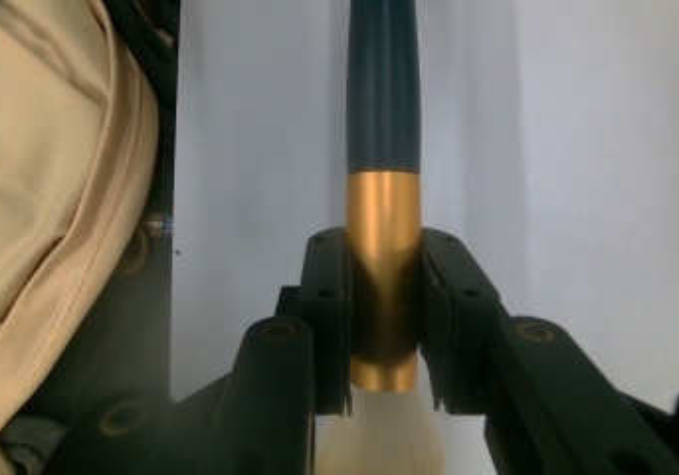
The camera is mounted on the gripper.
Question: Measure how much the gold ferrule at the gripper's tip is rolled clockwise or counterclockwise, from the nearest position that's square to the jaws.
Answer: 1° counterclockwise

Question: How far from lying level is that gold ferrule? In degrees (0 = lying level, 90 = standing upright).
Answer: 0°

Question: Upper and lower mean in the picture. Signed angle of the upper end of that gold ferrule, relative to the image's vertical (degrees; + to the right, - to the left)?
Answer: -1

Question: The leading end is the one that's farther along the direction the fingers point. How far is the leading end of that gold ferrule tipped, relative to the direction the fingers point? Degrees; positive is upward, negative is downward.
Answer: 71

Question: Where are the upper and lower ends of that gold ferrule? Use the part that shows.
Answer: (383, 172) and (387, 391)

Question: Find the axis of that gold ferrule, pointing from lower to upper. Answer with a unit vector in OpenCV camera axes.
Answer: [-0.02, -1.00, 0.01]

